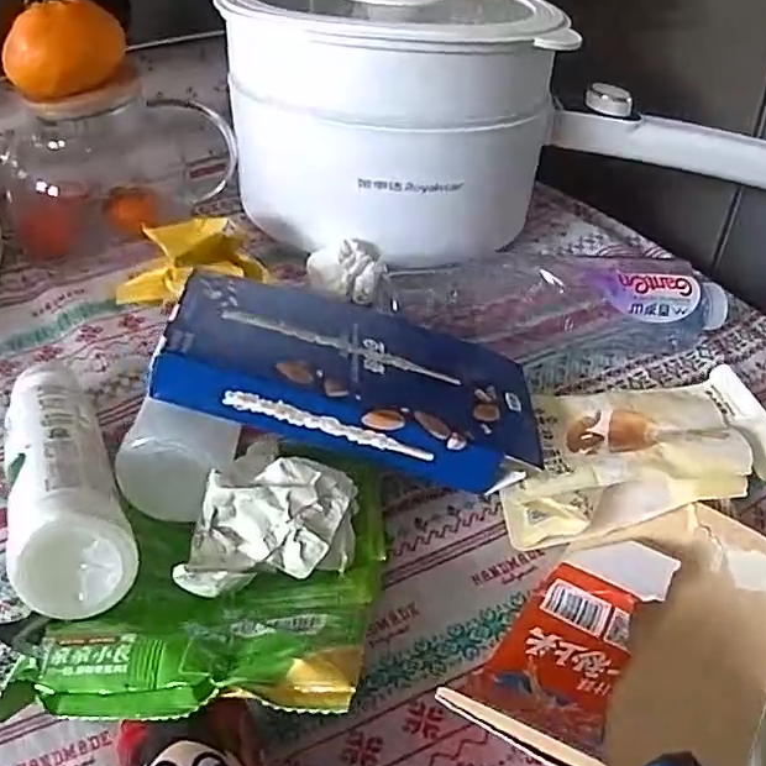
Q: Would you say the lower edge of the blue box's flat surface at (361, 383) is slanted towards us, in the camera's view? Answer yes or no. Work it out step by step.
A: Normal (right, down, forward): (0.40, -0.78, -0.49)
Result: yes
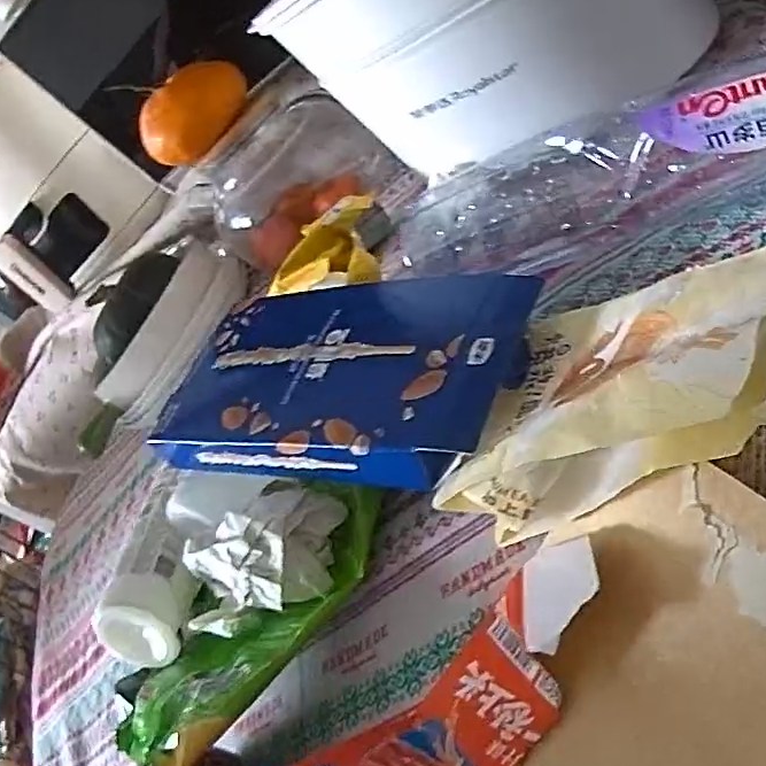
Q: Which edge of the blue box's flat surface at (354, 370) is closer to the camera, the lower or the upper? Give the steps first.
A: Normal (right, down, forward): (-0.37, -0.63, -0.68)
Result: lower
